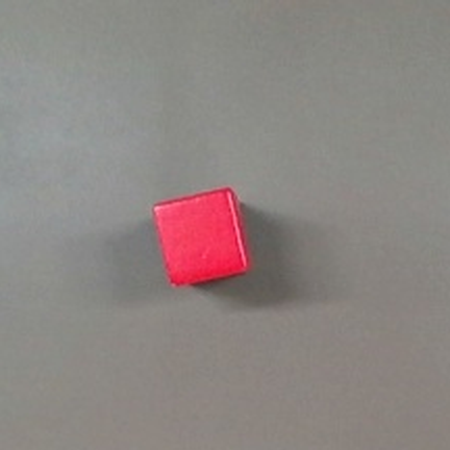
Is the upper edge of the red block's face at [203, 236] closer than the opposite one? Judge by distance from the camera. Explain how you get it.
Normal (right, down, forward): (-0.19, 0.15, -0.97)
Result: Yes.
